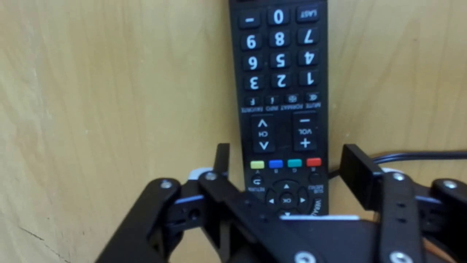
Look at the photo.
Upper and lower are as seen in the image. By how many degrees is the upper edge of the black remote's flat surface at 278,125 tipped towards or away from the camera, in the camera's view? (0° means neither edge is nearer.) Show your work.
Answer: Normal (right, down, forward): x=-0.11, y=0.27, z=-0.96
Result: towards the camera by 14 deg
